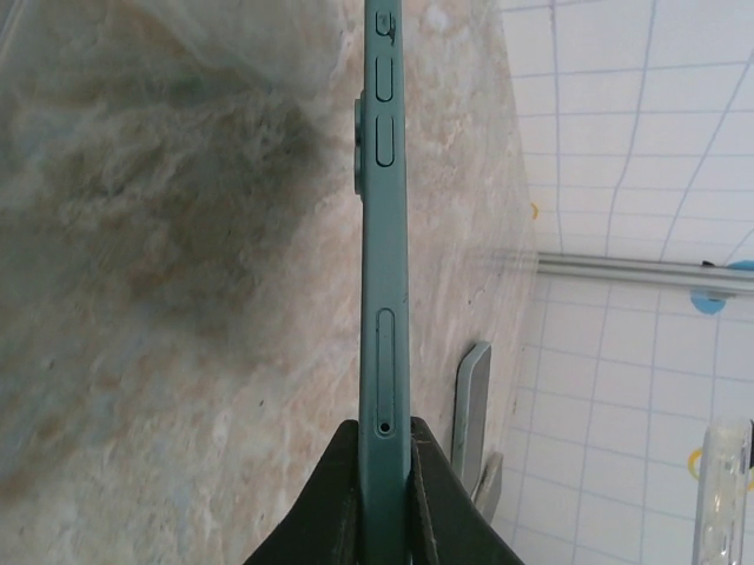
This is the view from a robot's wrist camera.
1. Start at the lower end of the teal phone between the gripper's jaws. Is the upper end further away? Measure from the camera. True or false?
True.
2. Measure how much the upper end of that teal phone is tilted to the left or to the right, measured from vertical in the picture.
Left by 1°.
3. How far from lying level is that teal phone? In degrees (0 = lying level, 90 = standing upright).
13°.
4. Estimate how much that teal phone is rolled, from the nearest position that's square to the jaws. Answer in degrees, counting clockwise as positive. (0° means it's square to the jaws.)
0
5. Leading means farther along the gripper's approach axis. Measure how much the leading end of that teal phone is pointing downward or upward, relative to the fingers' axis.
Up by 46°.
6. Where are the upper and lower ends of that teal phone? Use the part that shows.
380,0 and 385,564
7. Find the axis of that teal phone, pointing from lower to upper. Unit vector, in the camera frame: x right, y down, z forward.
x=0.00, y=-0.96, z=0.29
